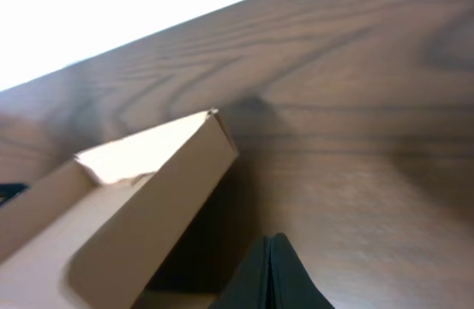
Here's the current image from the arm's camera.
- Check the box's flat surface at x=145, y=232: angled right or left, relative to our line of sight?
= right
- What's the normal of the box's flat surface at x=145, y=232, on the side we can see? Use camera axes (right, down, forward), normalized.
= [0.78, -0.14, -0.61]
